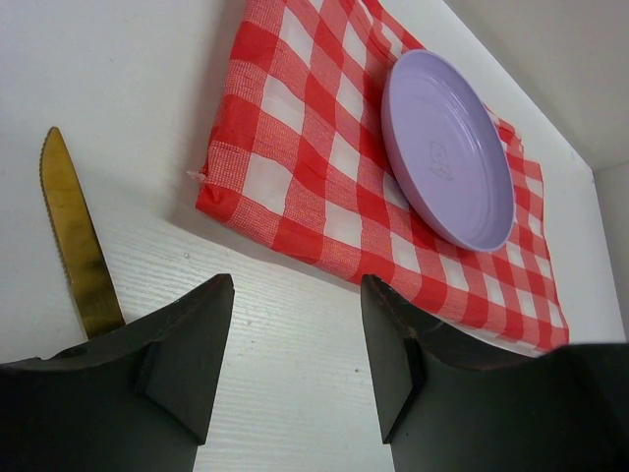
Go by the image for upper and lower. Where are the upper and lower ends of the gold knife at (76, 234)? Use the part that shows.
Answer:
(45, 127) and (105, 333)
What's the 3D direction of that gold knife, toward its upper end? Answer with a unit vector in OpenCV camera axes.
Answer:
(-0.32, -0.94, 0.07)
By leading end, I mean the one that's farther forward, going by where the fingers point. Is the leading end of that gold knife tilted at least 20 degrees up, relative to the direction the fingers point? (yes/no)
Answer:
Yes
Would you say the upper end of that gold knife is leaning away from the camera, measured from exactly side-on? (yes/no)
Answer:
Yes
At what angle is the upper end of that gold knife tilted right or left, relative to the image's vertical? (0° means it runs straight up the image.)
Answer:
Left by 16 degrees
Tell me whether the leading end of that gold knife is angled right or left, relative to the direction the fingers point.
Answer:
Left
